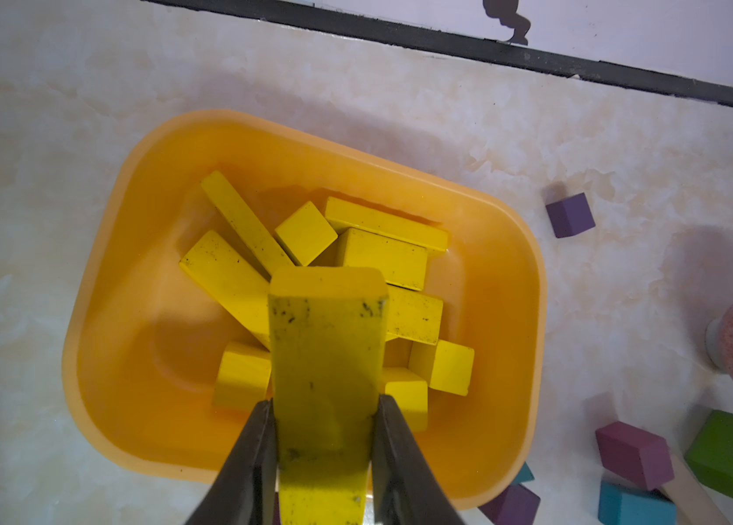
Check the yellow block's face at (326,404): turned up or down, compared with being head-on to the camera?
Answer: down
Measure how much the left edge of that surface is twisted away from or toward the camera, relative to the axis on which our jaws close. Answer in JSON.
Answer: {"direction": "none", "degrees": 0}
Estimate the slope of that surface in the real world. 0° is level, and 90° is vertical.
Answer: 31 deg
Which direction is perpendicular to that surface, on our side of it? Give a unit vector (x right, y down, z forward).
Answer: x=0.15, y=0.40, z=-0.90
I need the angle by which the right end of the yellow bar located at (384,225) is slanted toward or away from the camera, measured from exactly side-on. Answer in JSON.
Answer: {"direction": "away", "degrees": 22}
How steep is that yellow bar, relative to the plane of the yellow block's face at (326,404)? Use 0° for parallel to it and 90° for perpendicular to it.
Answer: 4 deg
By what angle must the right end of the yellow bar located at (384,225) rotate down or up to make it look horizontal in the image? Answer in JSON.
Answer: {"turn": "up", "degrees": 15}
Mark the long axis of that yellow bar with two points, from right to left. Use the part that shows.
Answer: (448,242) and (325,209)
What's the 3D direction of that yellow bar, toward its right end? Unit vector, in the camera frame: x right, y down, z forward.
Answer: x=0.92, y=0.21, z=0.33
